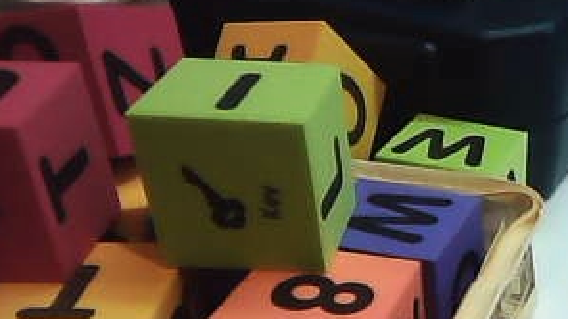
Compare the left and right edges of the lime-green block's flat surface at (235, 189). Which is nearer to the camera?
Right.
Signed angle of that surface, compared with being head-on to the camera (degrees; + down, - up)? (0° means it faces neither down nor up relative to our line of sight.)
30
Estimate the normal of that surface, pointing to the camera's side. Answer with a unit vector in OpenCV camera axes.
[-0.30, 0.44, -0.85]
